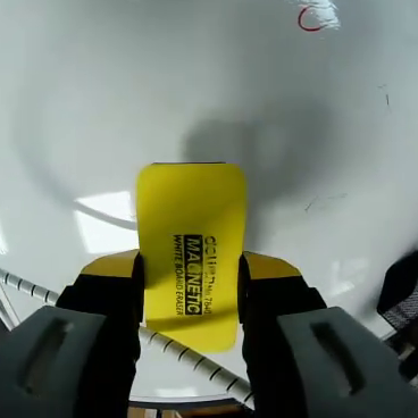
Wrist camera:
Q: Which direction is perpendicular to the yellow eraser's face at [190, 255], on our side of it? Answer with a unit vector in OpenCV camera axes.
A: x=0.07, y=0.19, z=-0.98
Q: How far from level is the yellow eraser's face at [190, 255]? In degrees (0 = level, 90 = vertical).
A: 5 deg.
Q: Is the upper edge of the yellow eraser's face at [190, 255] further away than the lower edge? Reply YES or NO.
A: NO
